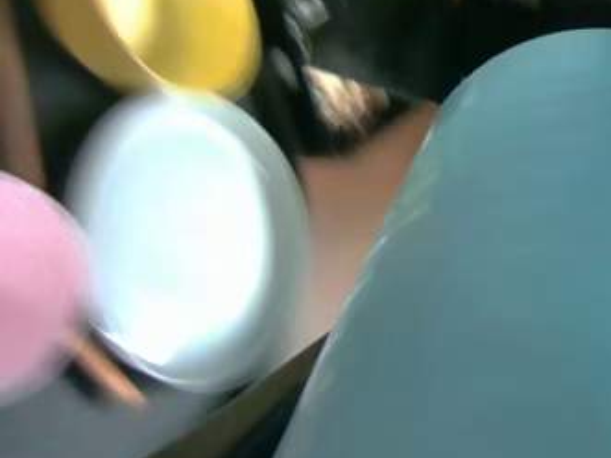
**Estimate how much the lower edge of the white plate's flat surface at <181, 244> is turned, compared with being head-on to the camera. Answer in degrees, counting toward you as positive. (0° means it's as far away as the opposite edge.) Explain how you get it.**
Normal (right, down, forward): (0.82, -0.12, -0.56)
Result: 9

